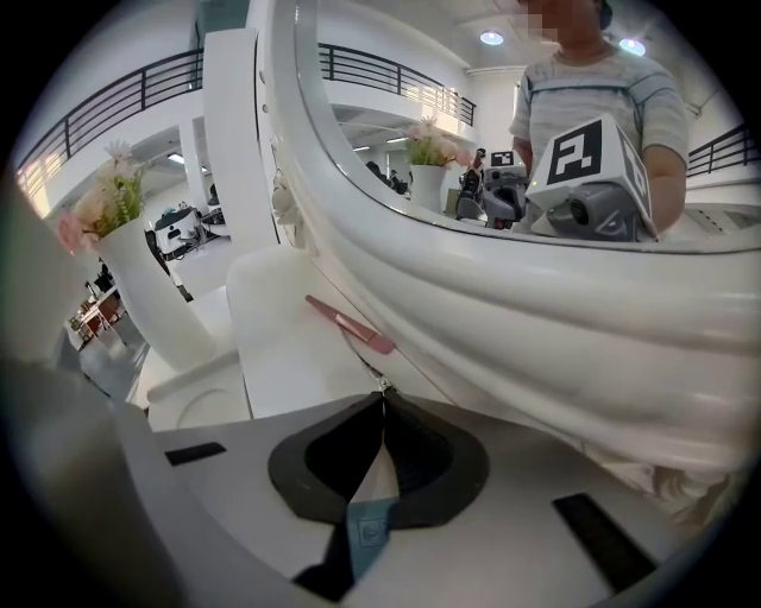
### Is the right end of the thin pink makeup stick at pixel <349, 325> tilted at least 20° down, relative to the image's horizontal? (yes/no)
Yes

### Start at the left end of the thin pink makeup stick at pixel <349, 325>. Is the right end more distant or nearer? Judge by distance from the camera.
Nearer

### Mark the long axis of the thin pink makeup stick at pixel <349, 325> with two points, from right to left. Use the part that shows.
<393, 351> and <305, 297>

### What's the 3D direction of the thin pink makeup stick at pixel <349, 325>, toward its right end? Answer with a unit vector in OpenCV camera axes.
[0.80, 0.39, -0.45]

